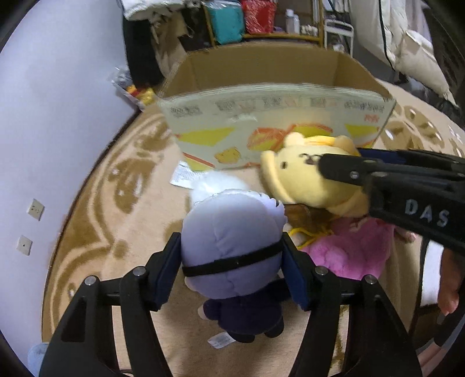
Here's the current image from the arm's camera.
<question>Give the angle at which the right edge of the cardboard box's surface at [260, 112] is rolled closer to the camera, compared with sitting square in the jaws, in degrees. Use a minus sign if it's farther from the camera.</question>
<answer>-1</answer>
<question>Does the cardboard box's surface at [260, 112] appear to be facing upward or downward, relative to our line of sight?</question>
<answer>downward</answer>
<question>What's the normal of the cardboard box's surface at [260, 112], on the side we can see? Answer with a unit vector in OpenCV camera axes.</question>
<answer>x=0.03, y=0.88, z=-0.47</answer>
